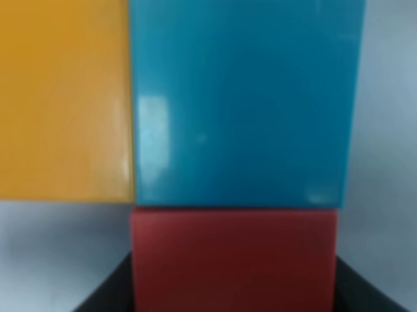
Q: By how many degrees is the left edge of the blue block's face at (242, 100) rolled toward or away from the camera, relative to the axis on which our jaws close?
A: 4 degrees away from the camera
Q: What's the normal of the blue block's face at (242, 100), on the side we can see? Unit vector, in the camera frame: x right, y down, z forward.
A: (-0.03, 0.21, -0.98)
